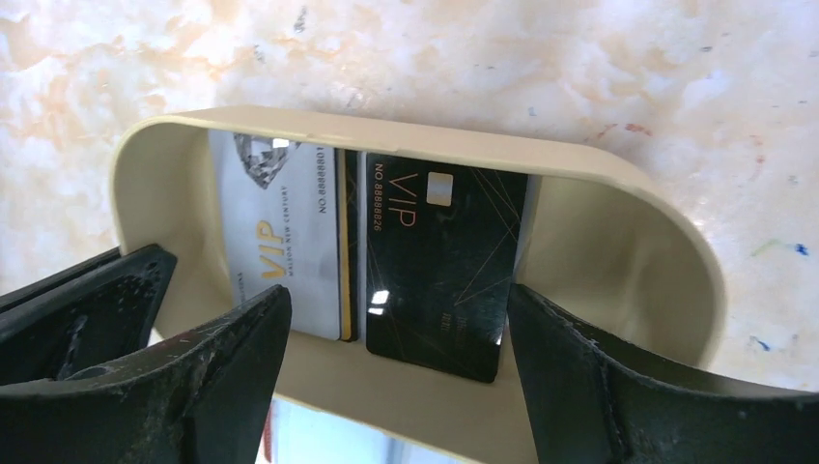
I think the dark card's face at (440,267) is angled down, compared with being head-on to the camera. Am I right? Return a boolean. True
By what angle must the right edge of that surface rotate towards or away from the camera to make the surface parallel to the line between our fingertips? Turn it away from the camera by 18 degrees.
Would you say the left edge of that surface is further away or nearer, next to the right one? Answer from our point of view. Further away.
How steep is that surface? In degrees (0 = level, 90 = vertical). 7 degrees.
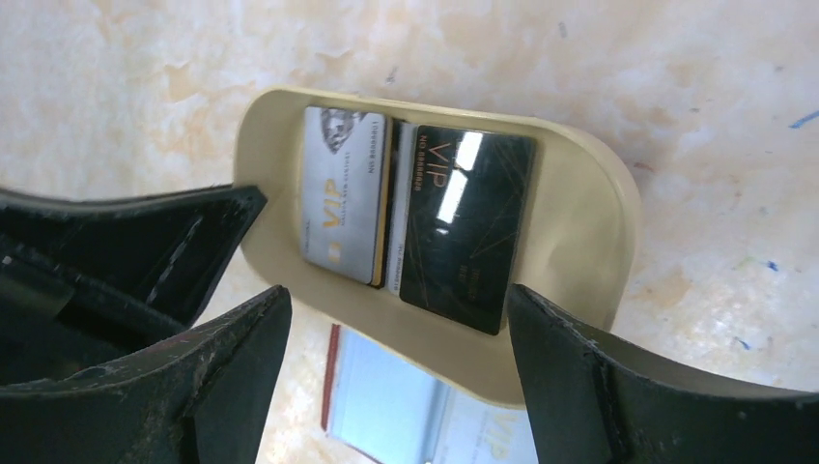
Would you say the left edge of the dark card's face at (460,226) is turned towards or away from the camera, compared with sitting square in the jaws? Away from the camera.
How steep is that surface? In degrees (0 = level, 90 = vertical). 8 degrees.
